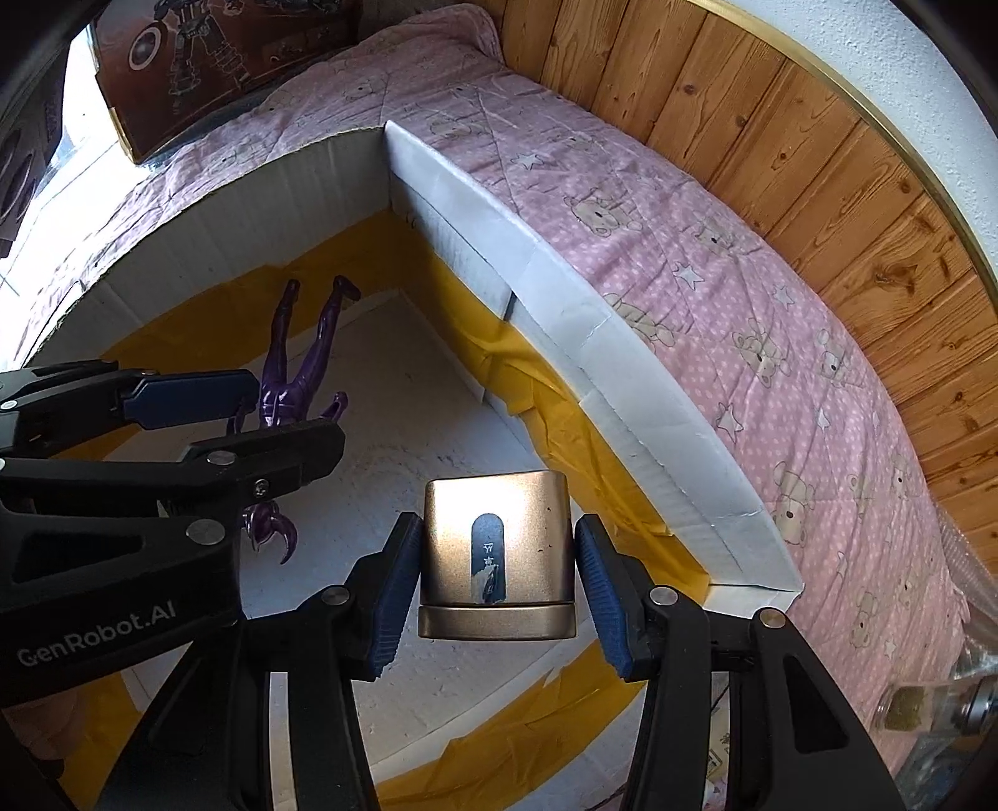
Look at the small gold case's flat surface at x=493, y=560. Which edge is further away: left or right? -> The left edge
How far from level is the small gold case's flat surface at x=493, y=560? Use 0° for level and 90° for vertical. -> 20°
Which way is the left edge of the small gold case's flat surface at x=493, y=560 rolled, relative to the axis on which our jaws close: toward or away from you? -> Away
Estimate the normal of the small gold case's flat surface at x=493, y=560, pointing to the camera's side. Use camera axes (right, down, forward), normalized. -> x=-0.16, y=-0.51, z=-0.85
